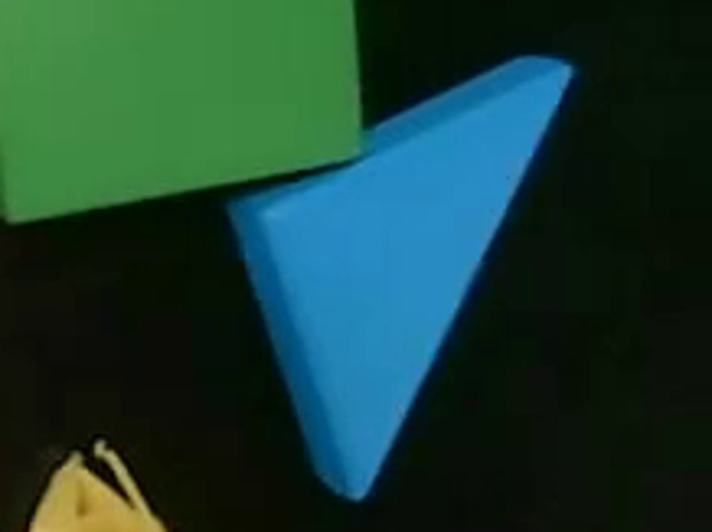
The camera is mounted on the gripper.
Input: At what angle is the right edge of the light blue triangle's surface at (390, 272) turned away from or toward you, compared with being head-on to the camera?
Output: 32 deg away
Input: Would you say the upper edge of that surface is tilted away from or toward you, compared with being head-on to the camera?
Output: toward
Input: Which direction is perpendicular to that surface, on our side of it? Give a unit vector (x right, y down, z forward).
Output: (0.50, 0.23, -0.83)
